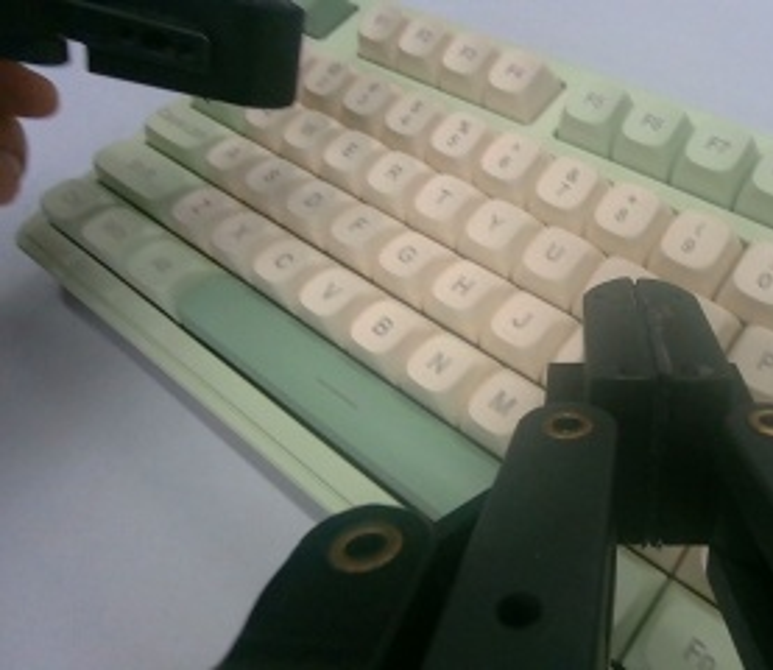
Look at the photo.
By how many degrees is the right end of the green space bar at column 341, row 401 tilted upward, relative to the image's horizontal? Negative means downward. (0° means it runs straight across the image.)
-37
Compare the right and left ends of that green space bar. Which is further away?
Left.
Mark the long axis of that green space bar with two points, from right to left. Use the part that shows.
column 476, row 502 and column 190, row 287
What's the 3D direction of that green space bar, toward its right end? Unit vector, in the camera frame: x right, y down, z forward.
(0.66, 0.46, -0.60)
